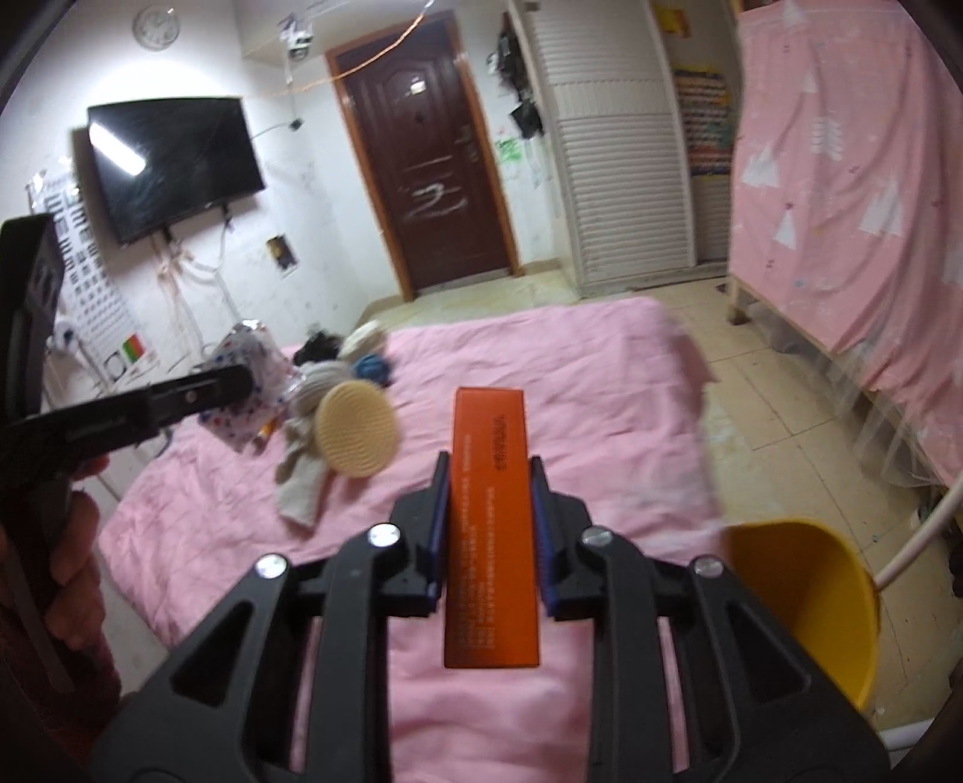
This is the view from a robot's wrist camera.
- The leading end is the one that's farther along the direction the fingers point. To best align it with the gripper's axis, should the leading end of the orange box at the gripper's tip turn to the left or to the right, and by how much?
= 0 deg
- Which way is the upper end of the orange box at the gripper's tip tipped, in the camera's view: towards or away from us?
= Away
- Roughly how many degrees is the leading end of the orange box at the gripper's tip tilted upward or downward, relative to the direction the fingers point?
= 33 deg up
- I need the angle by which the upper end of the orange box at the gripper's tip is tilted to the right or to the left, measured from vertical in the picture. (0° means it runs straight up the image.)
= 0 deg
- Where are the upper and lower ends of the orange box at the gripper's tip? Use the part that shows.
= (490, 388) and (490, 668)
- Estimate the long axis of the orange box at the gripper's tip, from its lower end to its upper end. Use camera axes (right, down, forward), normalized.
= (0.01, -0.76, 0.65)
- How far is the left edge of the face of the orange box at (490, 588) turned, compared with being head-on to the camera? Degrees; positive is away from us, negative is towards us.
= -3
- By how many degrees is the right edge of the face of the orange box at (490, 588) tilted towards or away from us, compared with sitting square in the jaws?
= 2 deg away
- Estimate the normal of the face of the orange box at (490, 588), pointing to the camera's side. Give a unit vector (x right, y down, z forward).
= (0.02, -0.62, -0.78)
